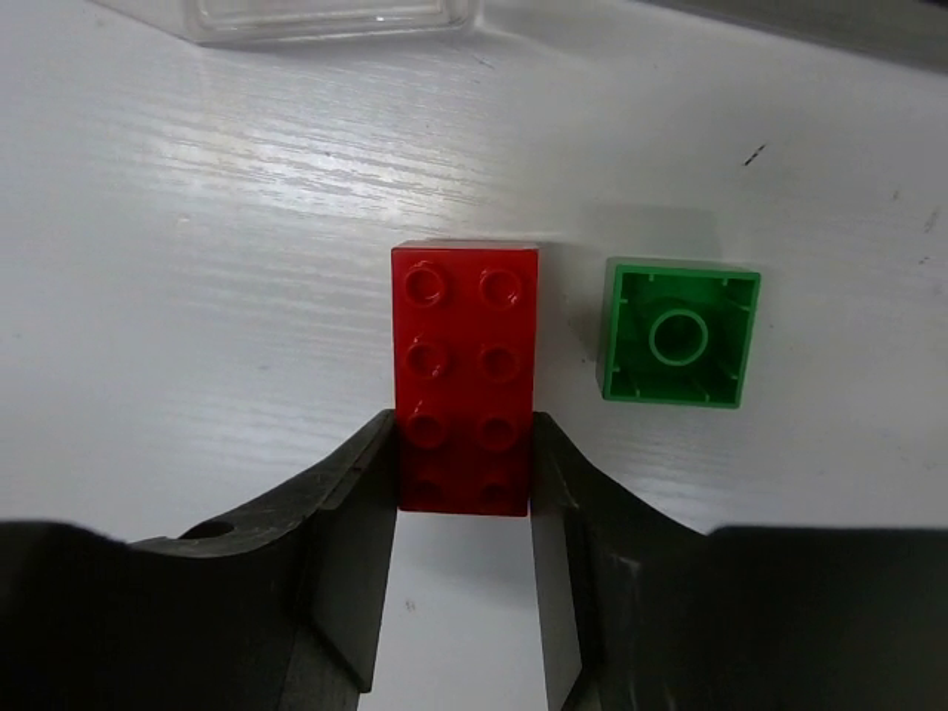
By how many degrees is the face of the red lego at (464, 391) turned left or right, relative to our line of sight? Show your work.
Normal (right, down, forward): x=-0.05, y=0.22, z=-0.97
Result: 4 degrees left

